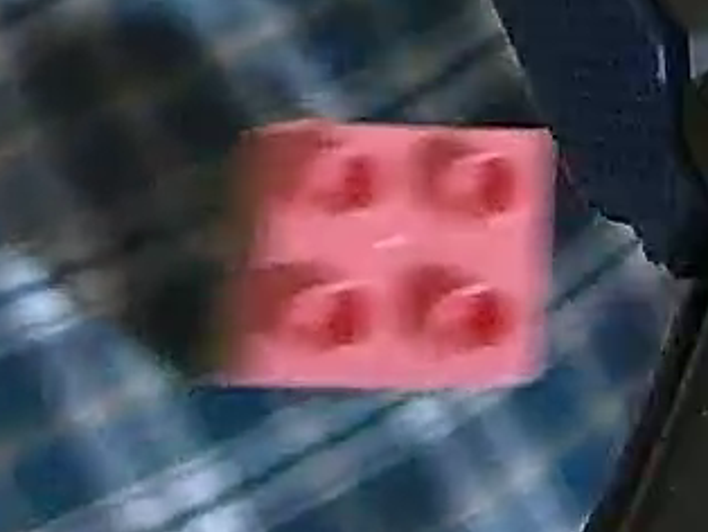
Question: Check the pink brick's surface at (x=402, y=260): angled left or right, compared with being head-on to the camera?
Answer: Right

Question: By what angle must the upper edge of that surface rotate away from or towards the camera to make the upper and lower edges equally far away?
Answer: Turn it 5 degrees towards the camera

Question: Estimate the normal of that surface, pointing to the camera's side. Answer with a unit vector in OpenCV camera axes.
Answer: x=0.27, y=-0.07, z=-0.96

